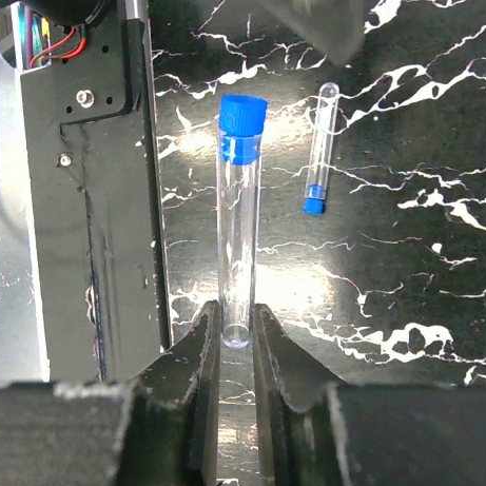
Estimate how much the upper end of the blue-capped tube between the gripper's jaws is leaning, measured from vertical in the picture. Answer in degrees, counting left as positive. -1
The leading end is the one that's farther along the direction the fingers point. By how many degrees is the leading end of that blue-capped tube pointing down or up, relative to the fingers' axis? Up by 70°
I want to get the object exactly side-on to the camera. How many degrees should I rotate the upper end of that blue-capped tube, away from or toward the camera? Turn it away from the camera by 28°
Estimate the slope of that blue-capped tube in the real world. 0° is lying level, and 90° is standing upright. 24°
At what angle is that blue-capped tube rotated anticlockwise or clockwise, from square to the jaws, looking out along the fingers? Clockwise by 2°
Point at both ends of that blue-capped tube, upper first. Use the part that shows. [241, 95] and [236, 348]
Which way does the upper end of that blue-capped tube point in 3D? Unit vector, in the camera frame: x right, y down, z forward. (0.02, -0.88, -0.47)
